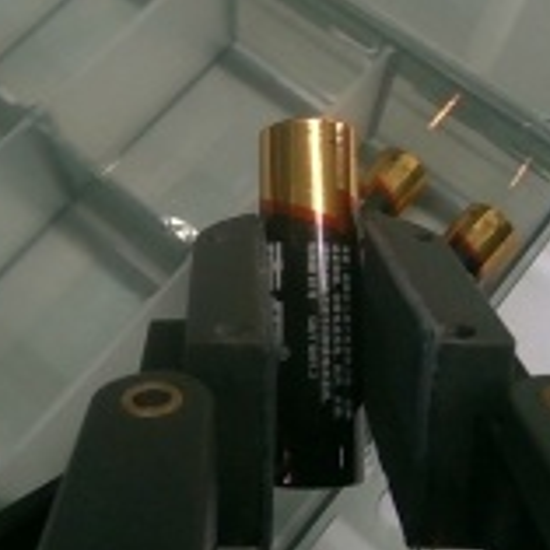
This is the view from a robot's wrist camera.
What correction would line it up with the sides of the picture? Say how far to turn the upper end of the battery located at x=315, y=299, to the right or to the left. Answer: turn it to the right by 2°
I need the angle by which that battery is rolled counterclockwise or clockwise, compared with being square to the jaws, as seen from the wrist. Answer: counterclockwise by 1°
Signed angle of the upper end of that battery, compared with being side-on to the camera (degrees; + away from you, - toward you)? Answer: 7
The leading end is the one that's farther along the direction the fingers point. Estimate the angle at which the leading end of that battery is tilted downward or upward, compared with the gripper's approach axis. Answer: upward by 62°
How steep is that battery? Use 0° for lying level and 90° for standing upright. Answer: 10°
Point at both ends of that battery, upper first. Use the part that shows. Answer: x=309, y=119 and x=321, y=485
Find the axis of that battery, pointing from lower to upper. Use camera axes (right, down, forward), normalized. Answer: (-0.02, -0.99, 0.14)
